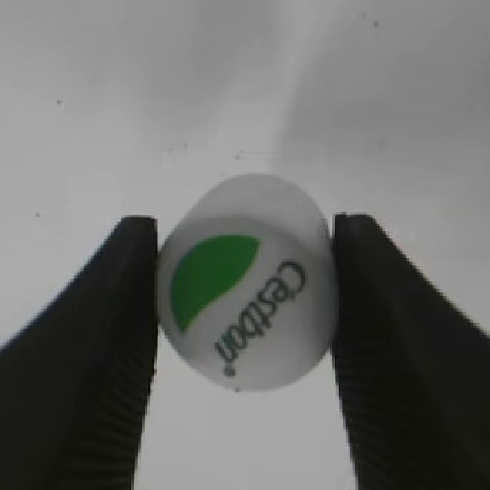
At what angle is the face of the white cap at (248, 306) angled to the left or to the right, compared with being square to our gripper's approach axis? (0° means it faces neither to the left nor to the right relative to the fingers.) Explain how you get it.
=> Normal (right, down, forward): [-0.15, 0.34, -0.93]
Fingers: [-0.02, -0.57, 0.82]
Result: to the left by 10°
